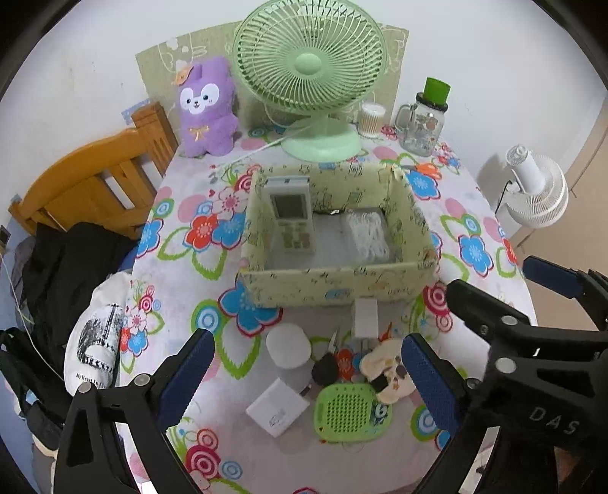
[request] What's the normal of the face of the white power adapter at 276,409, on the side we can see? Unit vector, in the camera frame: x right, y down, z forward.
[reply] x=-0.01, y=-0.56, z=-0.83
